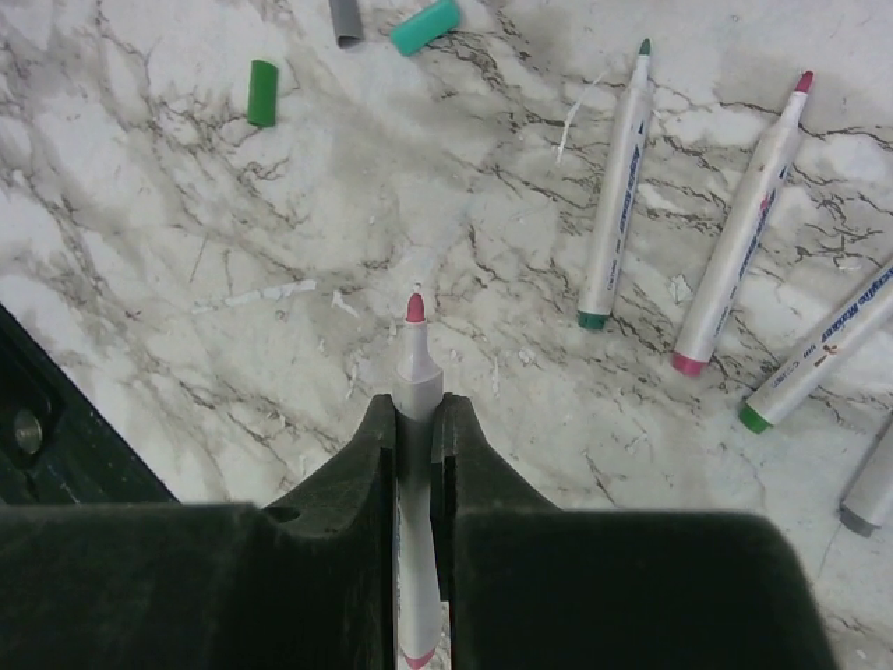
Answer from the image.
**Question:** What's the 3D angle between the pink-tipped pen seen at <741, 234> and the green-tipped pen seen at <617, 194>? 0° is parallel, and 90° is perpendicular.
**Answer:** 8 deg.

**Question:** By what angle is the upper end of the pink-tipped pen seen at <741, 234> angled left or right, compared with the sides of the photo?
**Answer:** 22 deg right.

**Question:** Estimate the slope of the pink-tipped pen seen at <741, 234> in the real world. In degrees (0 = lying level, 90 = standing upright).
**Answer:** 0 deg.

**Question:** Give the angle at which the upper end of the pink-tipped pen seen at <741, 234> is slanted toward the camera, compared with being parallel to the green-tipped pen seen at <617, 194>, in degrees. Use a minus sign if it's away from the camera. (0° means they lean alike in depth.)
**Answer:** 1

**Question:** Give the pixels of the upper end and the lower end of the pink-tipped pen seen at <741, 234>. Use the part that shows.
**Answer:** <808, 70> and <684, 373>

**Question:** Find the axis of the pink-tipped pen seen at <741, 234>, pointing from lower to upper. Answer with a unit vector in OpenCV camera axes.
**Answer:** [0.28, -0.93, -0.23]

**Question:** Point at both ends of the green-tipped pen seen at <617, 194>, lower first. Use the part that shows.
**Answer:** <589, 329> and <648, 39>

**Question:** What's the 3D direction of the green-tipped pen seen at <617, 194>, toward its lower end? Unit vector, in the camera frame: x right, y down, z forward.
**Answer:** [-0.16, 0.97, 0.15]

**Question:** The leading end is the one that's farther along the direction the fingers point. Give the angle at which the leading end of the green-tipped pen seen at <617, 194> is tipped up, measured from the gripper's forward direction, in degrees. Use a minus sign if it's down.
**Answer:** 49

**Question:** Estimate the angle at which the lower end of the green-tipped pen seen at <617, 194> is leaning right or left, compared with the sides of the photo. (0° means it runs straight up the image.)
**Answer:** 11 deg left.

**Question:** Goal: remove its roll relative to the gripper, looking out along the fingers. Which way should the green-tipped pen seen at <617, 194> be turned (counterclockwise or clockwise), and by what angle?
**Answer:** Turn it 13 deg counterclockwise.

